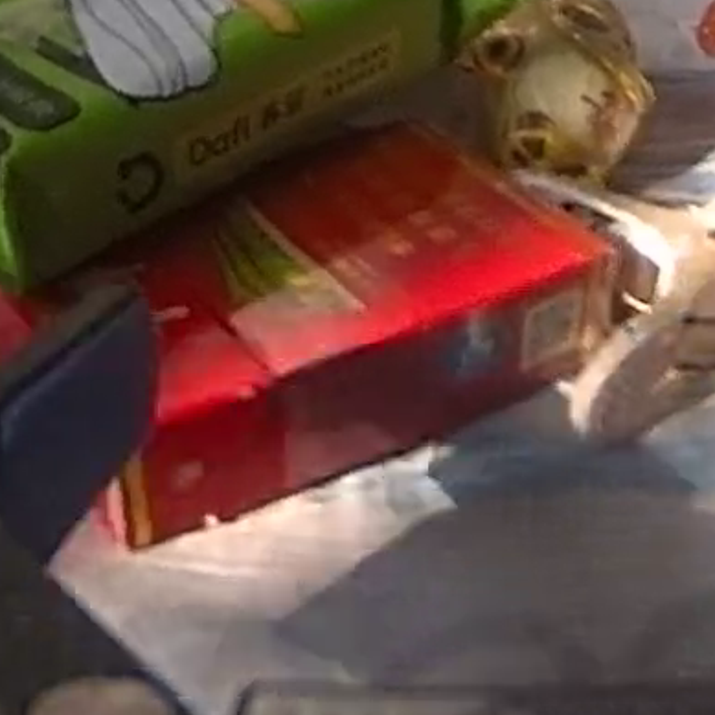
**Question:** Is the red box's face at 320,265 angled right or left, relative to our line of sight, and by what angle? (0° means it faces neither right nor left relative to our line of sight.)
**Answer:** 1° right

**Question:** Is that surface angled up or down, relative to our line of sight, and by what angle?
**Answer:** 56° up

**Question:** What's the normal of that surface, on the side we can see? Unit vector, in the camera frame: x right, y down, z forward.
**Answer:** (0.02, -0.79, -0.61)

